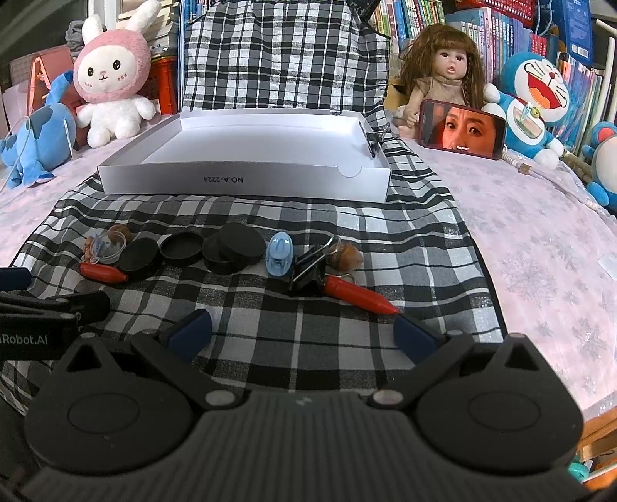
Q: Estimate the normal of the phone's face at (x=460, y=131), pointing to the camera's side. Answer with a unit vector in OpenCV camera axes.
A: x=-0.05, y=0.49, z=-0.87
